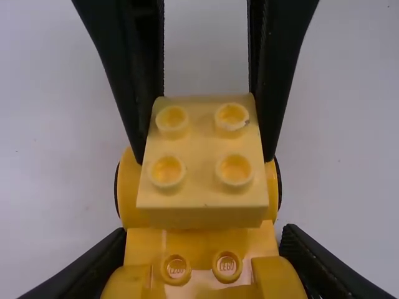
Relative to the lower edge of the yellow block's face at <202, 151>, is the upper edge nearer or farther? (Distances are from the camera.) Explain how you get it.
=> Normal (right, down, forward): (-0.09, -0.51, -0.85)
Result: farther
